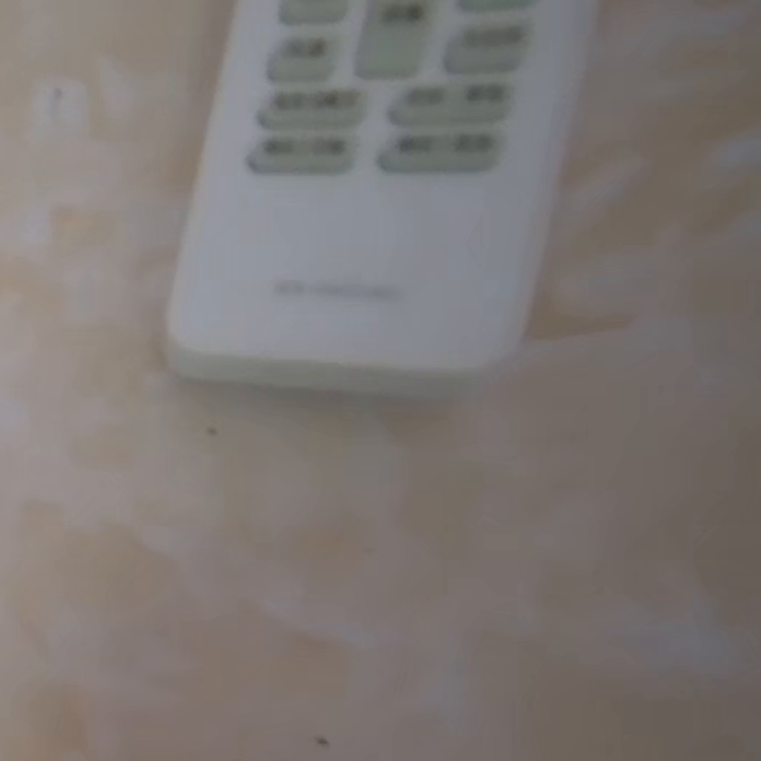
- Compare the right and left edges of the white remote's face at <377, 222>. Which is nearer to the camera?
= Left
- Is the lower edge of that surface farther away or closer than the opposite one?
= Closer
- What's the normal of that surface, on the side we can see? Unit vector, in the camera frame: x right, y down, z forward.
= x=0.25, y=-0.34, z=-0.91
